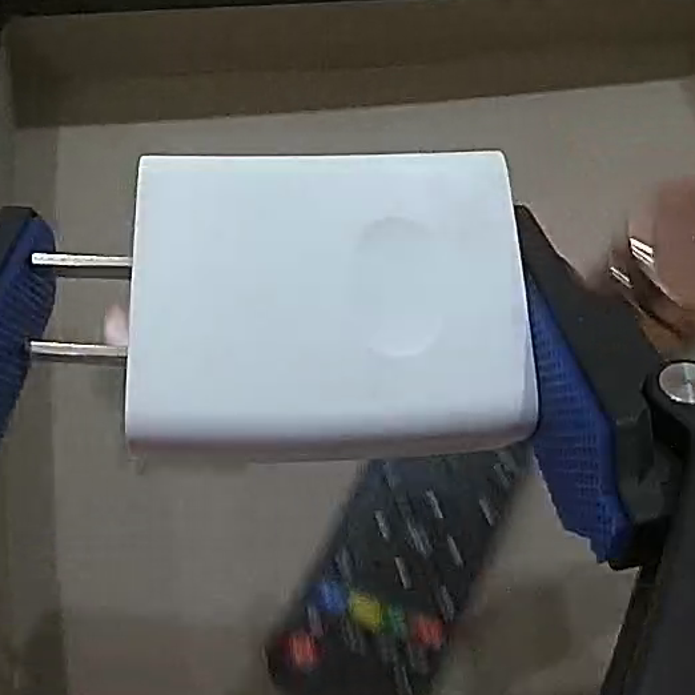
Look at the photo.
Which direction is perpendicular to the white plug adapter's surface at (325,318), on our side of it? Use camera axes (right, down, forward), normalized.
(0.08, -0.27, -0.96)

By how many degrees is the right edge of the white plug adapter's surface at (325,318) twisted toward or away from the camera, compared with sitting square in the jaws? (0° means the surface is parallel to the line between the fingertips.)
2° toward.

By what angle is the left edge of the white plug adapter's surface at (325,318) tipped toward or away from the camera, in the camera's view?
3° toward.

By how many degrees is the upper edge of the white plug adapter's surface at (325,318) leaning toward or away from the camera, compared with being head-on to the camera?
18° away.

